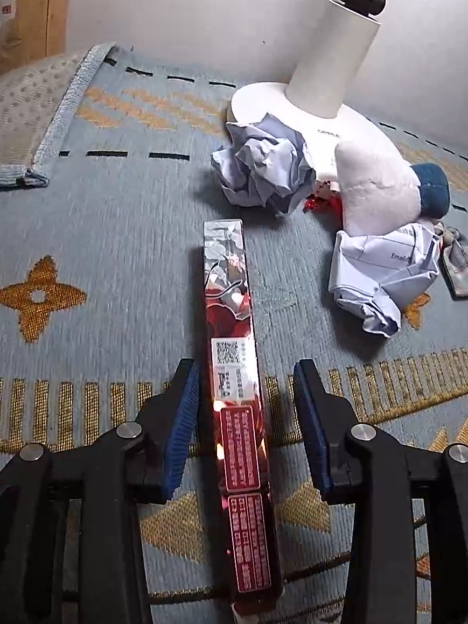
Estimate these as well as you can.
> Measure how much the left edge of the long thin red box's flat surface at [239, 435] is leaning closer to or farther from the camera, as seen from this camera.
Closer by 4°.
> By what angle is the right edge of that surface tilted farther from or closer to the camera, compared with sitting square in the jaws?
Farther by 4°.
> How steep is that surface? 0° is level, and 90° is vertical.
11°.
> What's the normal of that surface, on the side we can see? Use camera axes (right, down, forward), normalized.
[0.06, -0.43, -0.90]
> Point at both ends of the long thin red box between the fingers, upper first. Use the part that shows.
[222, 220] and [260, 613]
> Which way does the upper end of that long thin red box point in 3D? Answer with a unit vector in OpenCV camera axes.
[-0.08, -0.90, 0.42]
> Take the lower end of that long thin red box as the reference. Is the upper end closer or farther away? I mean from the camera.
Farther away.
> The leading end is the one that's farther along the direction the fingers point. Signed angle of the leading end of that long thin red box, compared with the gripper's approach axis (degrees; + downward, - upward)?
-45
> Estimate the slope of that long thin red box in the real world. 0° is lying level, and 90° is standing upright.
1°.
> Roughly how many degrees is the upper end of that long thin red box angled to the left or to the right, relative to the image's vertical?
Left by 6°.
